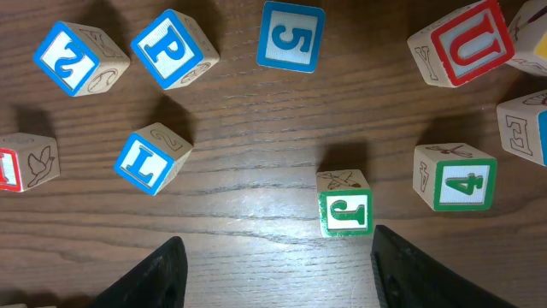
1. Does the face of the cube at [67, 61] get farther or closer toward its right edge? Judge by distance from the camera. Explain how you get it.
Normal (right, down, forward): [-0.09, 0.32, -0.94]
Result: closer
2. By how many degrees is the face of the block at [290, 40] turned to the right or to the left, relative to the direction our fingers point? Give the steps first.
Normal (right, down, forward): [-0.09, 0.29, -0.95]
Fingers: [0.00, -0.42, 0.91]
Result: 5 degrees to the left
